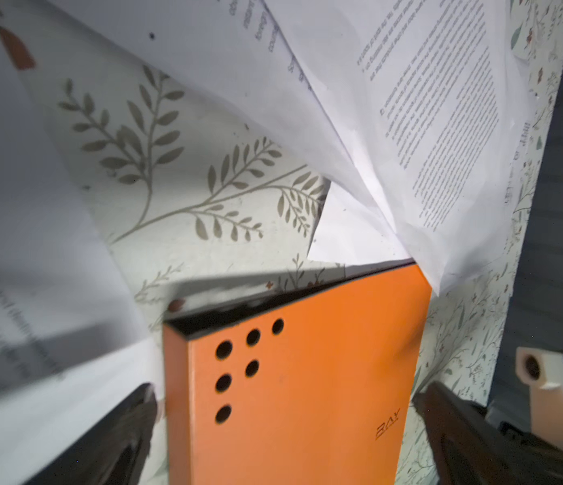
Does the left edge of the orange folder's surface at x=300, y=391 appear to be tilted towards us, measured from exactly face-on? yes
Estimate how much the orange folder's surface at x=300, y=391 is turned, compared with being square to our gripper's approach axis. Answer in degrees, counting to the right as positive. 41
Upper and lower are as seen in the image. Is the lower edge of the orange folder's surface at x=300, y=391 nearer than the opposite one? no
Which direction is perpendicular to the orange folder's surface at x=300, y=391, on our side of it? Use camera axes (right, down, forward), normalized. x=0.64, y=0.21, z=-0.74
